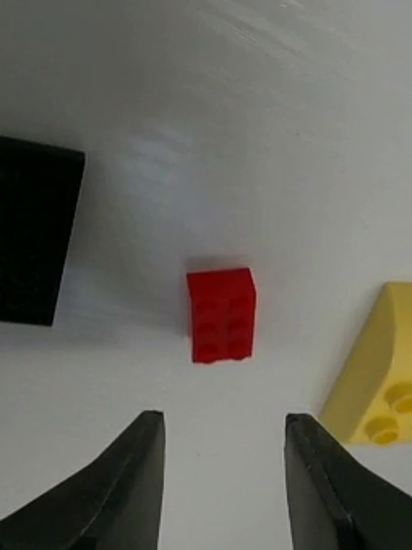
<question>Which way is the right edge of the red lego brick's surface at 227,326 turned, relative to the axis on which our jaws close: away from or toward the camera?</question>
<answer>away</answer>
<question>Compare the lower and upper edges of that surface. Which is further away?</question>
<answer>lower</answer>
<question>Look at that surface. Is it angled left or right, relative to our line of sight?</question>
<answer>right</answer>
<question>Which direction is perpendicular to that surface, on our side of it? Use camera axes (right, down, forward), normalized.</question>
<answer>[0.18, 0.61, -0.77]</answer>
